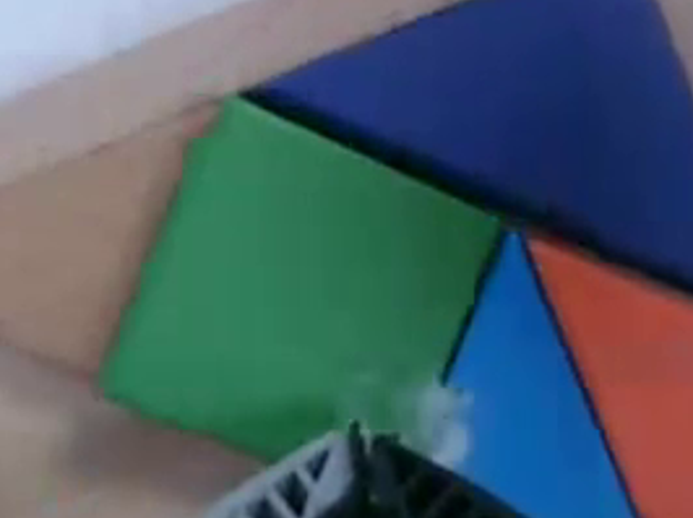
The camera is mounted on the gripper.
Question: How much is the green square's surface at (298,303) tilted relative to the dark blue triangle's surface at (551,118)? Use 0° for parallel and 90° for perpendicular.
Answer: 3°

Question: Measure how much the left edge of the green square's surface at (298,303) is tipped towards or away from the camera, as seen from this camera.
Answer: away from the camera by 5°

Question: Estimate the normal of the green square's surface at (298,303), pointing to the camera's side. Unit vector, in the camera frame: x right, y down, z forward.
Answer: x=-0.05, y=-0.06, z=-1.00

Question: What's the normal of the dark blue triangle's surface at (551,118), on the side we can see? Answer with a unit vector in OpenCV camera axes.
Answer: x=-0.01, y=-0.09, z=-1.00

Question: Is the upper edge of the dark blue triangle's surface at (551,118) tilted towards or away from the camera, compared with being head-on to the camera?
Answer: away from the camera

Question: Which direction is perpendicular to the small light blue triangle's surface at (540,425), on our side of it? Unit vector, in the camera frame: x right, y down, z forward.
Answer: x=-0.01, y=-0.08, z=-1.00

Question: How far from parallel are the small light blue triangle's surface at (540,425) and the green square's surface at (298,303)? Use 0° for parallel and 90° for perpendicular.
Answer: 3°

